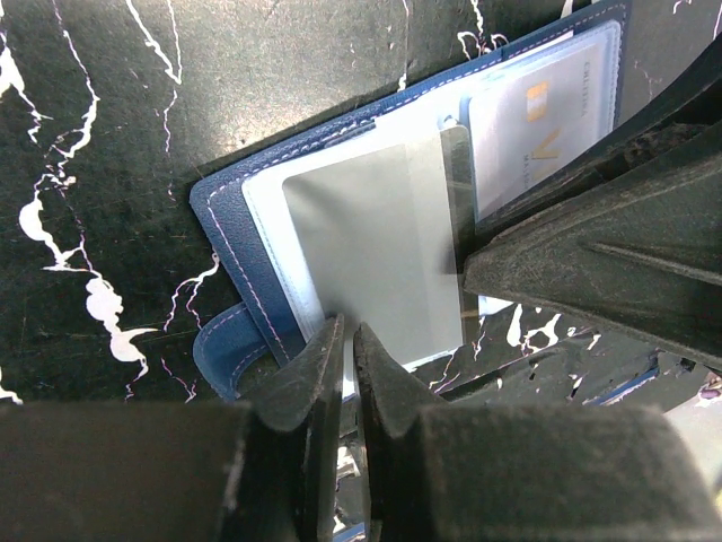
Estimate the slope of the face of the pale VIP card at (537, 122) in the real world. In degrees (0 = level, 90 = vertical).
6 degrees

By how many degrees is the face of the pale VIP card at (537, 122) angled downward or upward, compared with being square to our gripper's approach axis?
Up by 26 degrees

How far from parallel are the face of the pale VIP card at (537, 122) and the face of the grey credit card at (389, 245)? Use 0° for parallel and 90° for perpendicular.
3 degrees

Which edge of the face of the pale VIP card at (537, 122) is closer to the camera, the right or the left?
Left

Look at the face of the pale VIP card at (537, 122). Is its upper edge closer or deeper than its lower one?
Closer

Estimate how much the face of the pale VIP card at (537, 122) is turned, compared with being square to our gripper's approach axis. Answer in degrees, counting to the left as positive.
-26

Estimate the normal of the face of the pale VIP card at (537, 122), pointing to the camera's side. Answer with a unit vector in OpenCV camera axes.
(0.41, 0.37, -0.83)

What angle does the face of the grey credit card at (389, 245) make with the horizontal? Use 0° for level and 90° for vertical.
5 degrees

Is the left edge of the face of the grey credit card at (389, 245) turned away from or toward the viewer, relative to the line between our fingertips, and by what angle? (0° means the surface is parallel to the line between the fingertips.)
Toward by 23 degrees

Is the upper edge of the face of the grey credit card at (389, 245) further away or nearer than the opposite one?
Nearer

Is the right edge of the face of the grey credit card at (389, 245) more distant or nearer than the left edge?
More distant

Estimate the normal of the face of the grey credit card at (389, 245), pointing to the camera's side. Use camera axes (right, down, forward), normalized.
(0.40, 0.41, -0.82)

